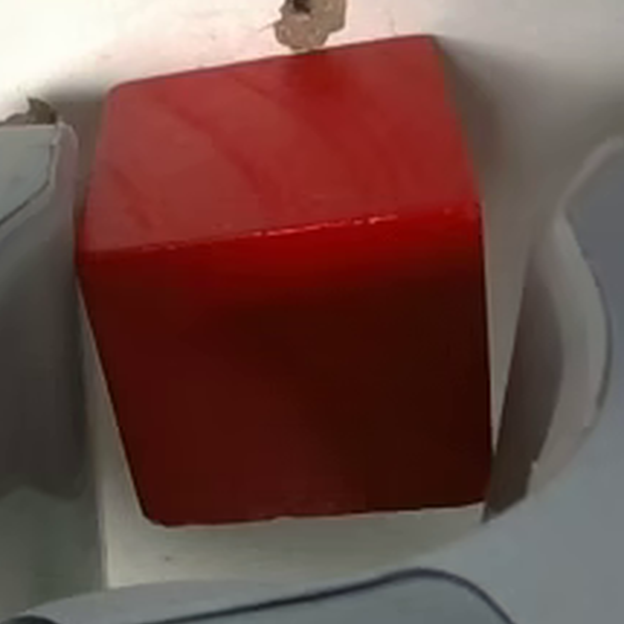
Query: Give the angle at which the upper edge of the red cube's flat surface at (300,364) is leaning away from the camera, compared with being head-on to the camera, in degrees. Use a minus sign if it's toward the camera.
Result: -36
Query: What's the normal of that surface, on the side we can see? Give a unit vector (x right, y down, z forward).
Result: (0.05, 0.54, -0.84)
